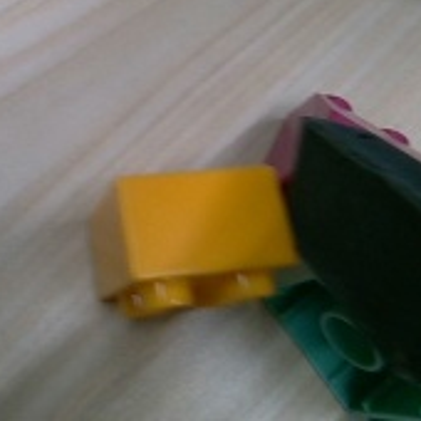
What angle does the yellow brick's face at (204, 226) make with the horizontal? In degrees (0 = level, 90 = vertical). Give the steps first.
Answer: Normal (right, down, forward): (0.38, -0.24, -0.89)
Up: (0.37, -0.27, -0.89)
Result: 2°.
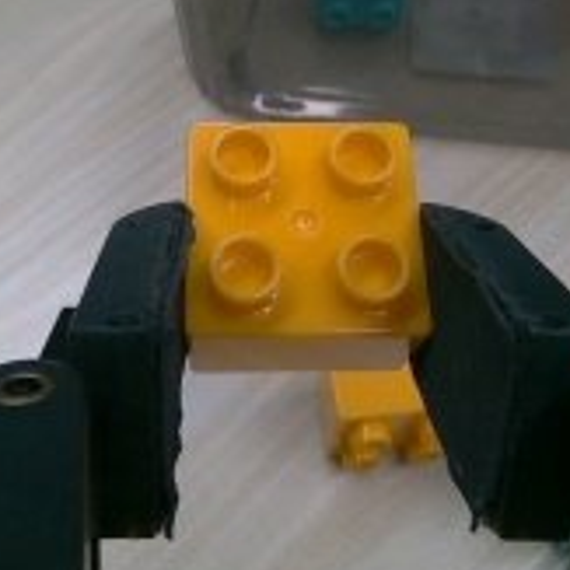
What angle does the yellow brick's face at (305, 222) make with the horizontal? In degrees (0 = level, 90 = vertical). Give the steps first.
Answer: Normal (right, down, forward): (0.06, -0.35, -0.93)
Up: (0.03, -0.48, -0.87)
Result: 8°.
